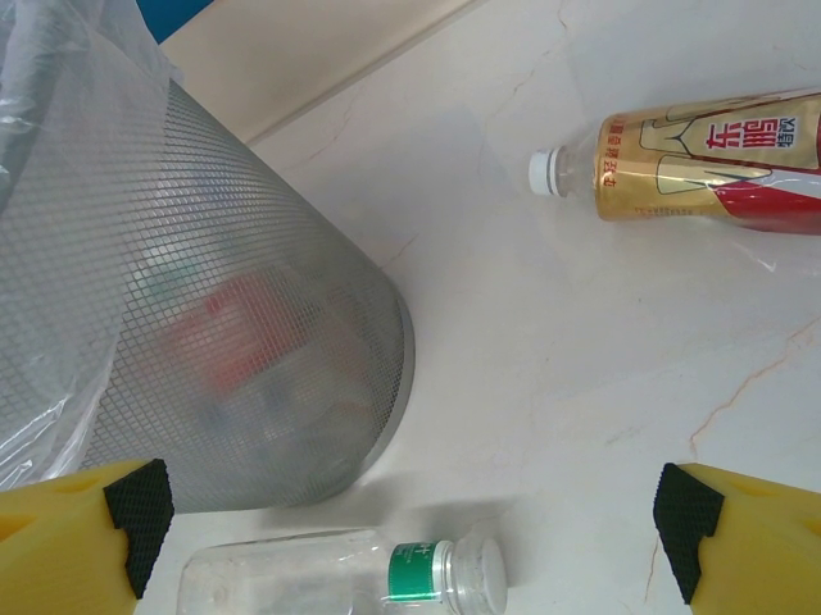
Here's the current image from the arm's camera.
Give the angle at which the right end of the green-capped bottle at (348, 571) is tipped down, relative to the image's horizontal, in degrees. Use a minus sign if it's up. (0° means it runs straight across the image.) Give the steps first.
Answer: Ends: right (505, 571); left (182, 571)
Result: 0
